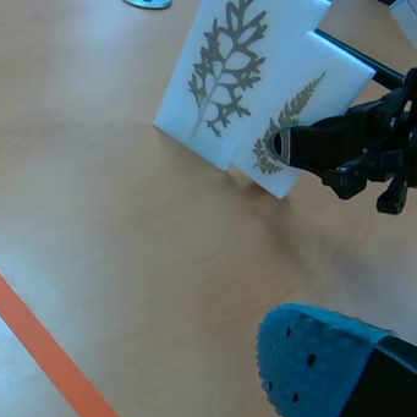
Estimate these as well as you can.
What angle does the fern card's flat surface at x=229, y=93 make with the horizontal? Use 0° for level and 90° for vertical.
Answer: 78 degrees
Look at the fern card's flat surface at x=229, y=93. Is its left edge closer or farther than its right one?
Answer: farther
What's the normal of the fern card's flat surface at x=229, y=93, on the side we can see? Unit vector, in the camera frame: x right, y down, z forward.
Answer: (-0.43, 0.27, -0.86)
